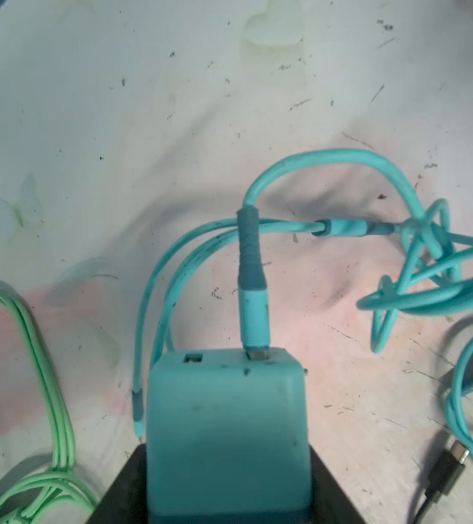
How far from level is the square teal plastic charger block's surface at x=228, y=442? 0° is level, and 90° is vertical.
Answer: 12 degrees.
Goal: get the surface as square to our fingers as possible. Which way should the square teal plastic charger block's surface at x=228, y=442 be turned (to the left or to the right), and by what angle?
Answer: 0 degrees.
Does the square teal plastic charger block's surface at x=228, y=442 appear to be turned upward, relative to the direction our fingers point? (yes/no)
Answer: Yes.
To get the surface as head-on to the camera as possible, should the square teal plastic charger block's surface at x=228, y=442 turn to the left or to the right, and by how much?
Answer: Turn it 2 degrees to the left.
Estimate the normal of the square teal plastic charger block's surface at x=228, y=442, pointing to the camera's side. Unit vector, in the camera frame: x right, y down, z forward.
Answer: x=0.06, y=-0.12, z=-0.99
